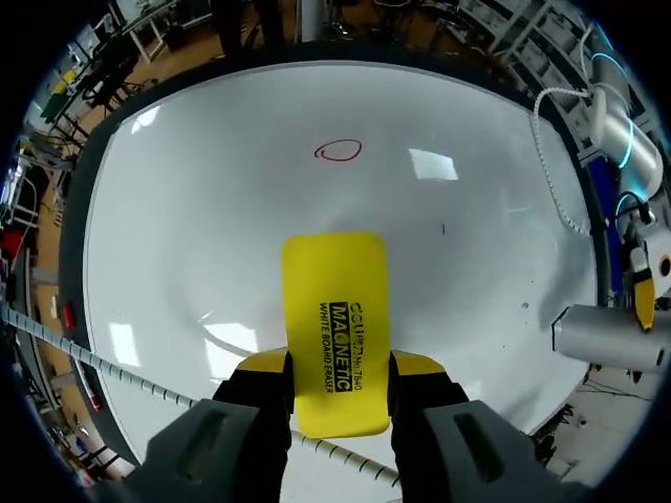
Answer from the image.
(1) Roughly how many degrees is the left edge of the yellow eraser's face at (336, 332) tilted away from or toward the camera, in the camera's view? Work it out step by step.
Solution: Normal (right, down, forward): x=0.01, y=-0.17, z=-0.99
Result: Toward the camera by 1 degree.
